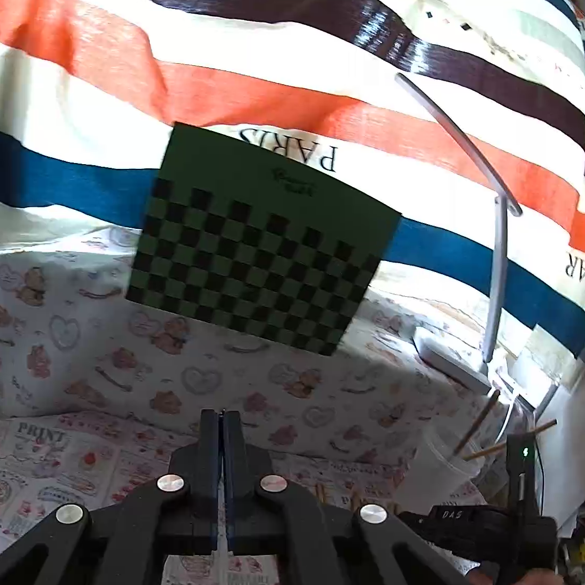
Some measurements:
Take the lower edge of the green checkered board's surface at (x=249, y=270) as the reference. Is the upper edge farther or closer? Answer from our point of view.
closer
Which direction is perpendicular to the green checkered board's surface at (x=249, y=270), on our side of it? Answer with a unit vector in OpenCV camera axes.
x=0.22, y=0.40, z=-0.89
